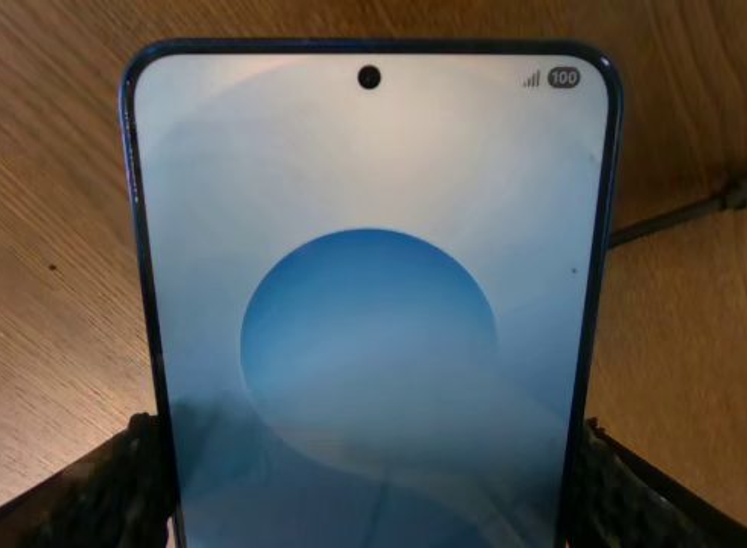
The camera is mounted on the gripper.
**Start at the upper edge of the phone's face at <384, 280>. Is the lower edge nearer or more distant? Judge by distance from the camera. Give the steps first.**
Normal (right, down, forward): [-0.06, 0.28, -0.96]
Result: more distant

